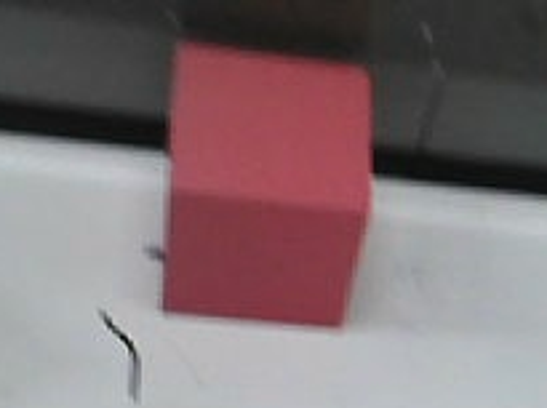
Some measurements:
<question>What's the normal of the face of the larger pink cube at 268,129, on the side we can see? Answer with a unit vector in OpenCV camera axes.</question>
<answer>(0.12, -0.68, -0.72)</answer>
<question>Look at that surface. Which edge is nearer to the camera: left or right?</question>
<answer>the left edge</answer>
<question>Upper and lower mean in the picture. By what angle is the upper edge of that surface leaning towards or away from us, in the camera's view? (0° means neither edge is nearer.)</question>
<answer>46 deg away from us</answer>
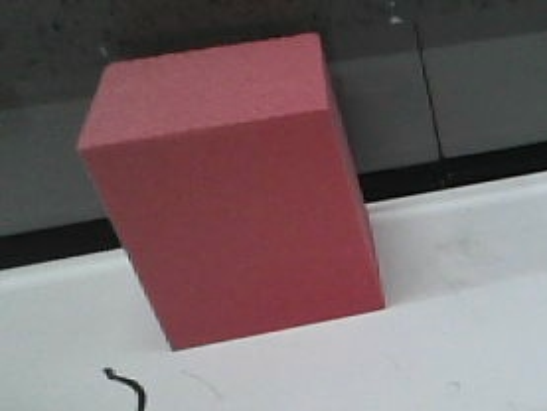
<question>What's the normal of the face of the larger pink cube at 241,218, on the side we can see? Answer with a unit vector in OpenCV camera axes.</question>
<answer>(-0.03, 0.46, -0.89)</answer>
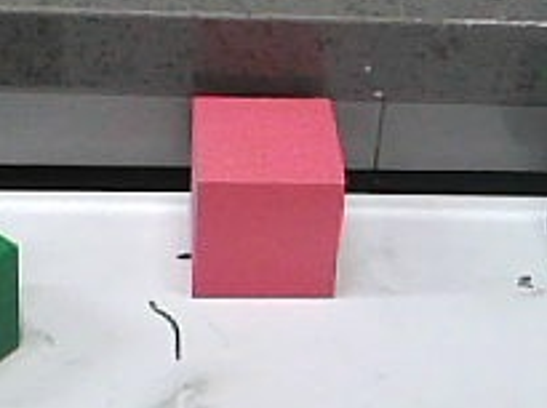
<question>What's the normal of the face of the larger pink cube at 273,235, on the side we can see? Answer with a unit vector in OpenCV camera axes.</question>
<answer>(0.05, 0.63, -0.77)</answer>
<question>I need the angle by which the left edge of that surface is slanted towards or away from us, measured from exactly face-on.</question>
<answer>4 deg towards us</answer>
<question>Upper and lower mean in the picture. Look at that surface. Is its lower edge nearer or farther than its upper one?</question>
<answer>farther</answer>
